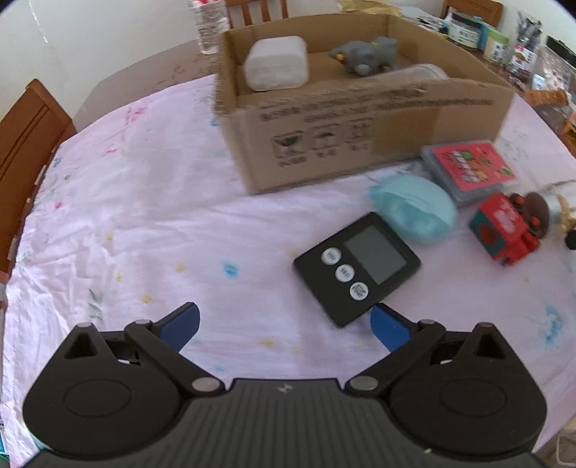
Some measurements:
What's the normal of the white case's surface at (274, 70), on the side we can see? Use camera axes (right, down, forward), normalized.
x=0.00, y=0.77, z=-0.63
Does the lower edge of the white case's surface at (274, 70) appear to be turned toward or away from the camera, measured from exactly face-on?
Away.
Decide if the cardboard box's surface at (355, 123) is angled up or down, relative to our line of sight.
Down.
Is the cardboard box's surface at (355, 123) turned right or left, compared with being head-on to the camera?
Right.
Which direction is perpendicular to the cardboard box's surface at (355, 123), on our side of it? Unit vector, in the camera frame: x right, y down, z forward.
x=0.21, y=0.82, z=-0.54
